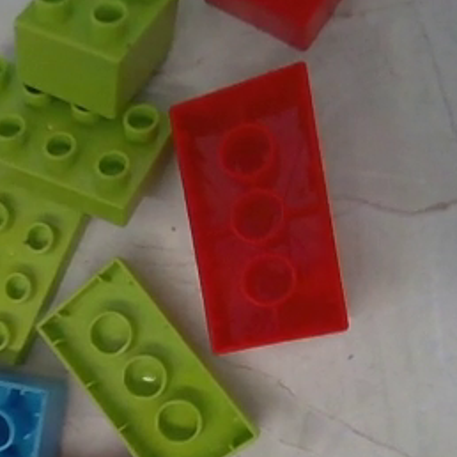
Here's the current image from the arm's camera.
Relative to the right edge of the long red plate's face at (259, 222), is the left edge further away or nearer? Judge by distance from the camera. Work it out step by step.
Normal (right, down, forward): x=-0.19, y=-0.12, z=-0.98
Result: Further away
